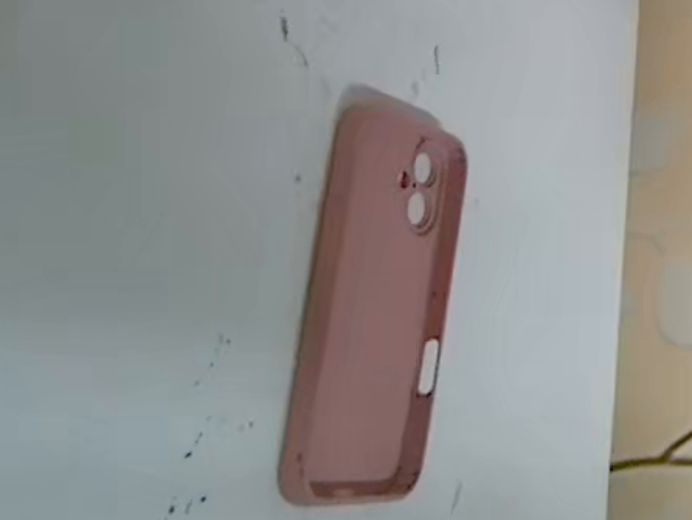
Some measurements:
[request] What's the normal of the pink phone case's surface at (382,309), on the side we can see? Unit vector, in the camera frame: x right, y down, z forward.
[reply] (0.82, 0.00, -0.57)
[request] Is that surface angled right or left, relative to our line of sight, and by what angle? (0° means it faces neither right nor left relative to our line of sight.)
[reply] right by 57°
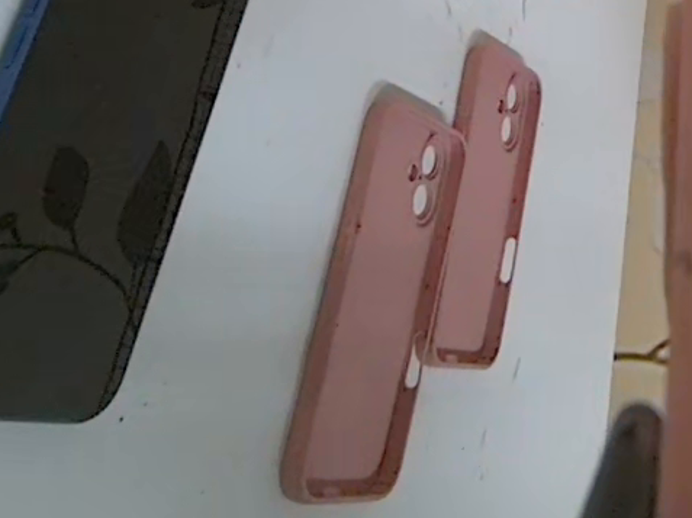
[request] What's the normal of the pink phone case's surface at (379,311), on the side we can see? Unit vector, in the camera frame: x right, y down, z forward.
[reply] (0.84, 0.12, -0.53)
